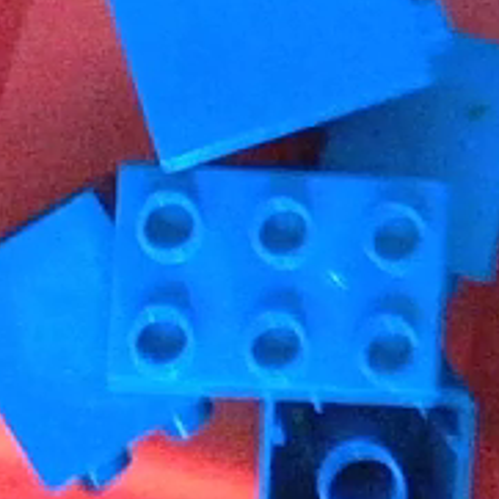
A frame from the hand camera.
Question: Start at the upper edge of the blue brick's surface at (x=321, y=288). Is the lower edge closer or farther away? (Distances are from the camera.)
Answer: farther away

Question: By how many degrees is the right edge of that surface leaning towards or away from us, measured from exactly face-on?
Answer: 4° away

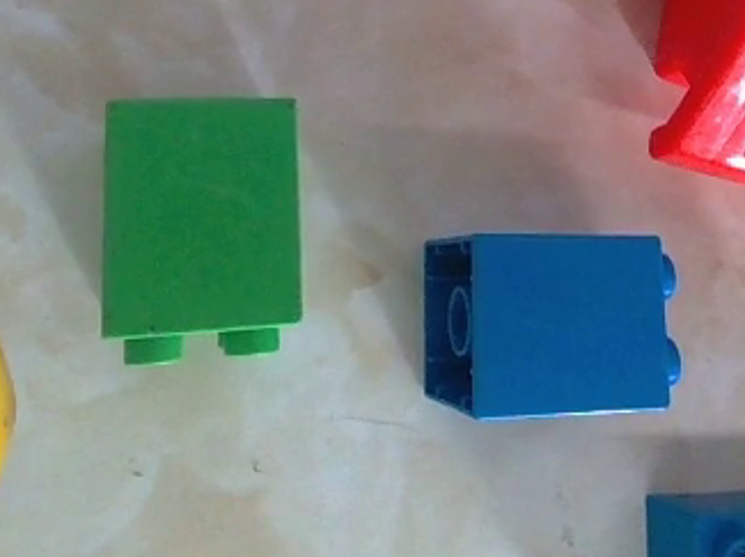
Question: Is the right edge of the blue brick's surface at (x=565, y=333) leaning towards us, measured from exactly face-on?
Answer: no

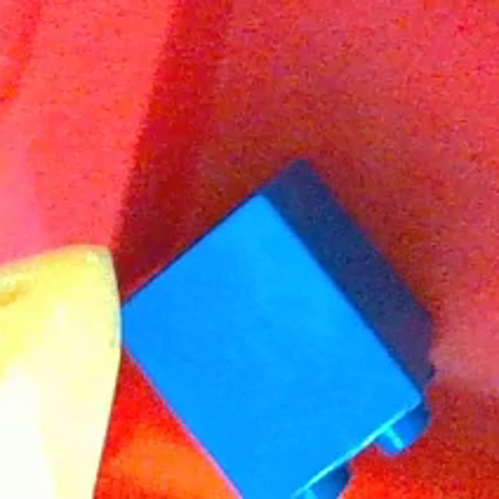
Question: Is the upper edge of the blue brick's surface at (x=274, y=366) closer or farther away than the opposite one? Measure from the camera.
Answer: closer

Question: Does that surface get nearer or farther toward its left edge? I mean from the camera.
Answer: farther

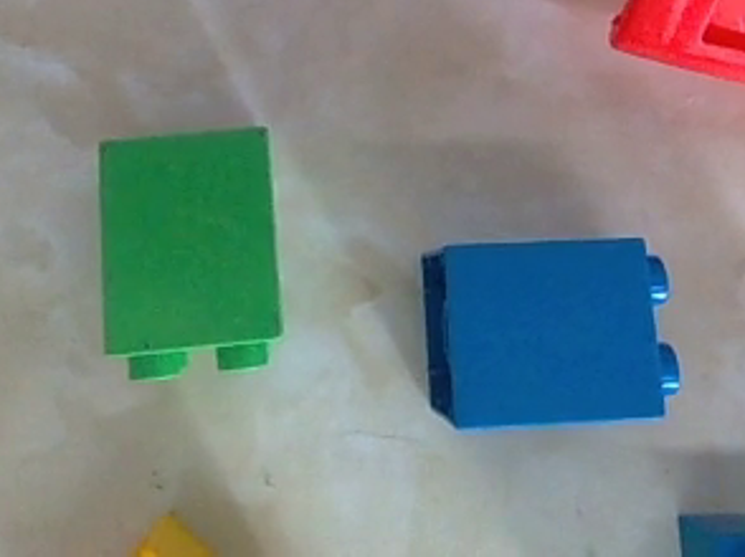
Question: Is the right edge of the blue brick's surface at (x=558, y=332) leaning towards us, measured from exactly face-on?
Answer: no

